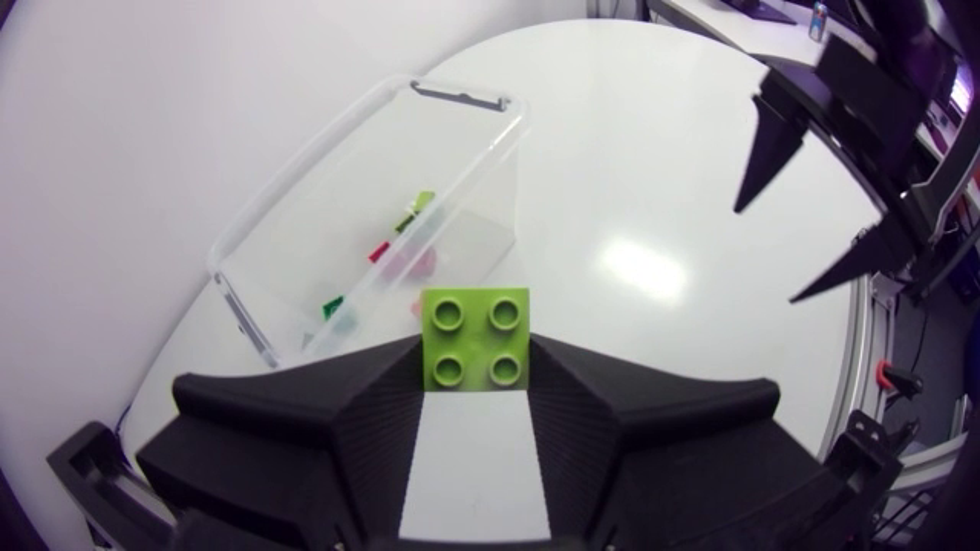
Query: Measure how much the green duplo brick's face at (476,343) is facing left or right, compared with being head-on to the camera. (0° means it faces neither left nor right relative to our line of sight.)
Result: 1 degree right.
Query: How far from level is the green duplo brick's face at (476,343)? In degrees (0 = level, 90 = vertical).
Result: 29 degrees.
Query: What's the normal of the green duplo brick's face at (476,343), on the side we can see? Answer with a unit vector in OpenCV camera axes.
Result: (0.05, -0.05, -1.00)
